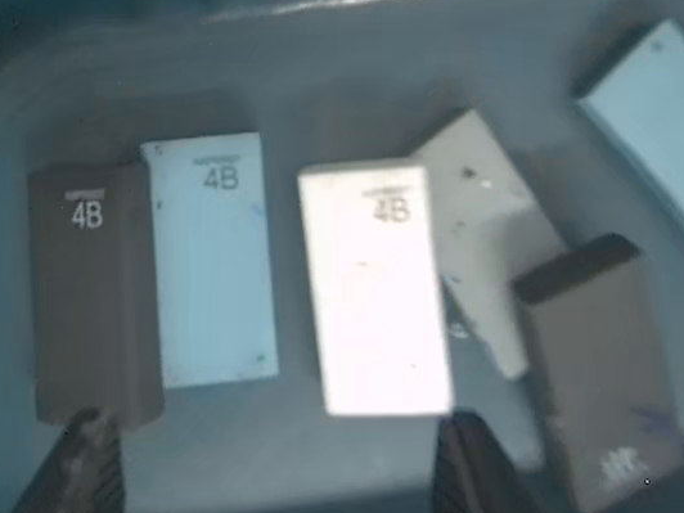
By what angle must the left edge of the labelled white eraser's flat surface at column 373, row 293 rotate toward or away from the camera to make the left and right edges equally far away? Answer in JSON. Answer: {"turn": "toward", "degrees": 2}
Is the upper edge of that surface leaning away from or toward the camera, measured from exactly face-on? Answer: toward
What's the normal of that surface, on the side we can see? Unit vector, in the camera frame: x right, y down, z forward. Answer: [-0.06, 0.32, -0.95]
